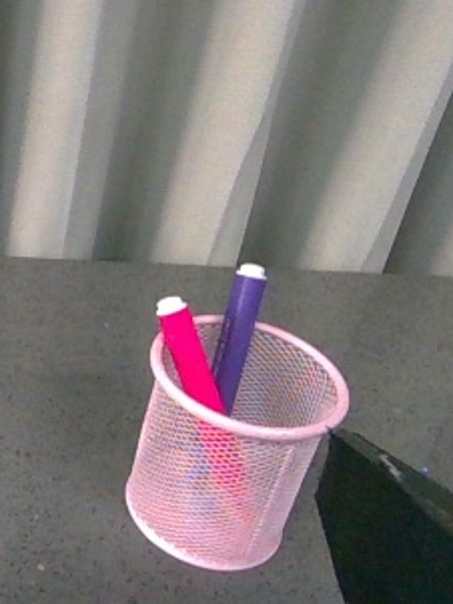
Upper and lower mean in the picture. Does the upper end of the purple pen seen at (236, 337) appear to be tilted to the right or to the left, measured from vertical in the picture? right
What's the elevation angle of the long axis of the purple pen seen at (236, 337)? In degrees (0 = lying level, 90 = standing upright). 82°
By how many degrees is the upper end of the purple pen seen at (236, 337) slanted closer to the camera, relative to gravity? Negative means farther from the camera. -8
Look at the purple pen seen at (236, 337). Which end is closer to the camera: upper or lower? upper
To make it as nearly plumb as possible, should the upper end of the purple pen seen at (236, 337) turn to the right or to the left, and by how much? turn it 3° right
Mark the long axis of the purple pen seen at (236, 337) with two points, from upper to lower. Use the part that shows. (253, 264) and (219, 410)
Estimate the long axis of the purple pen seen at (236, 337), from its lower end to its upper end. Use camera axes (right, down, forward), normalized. x=0.19, y=-0.92, z=-0.34
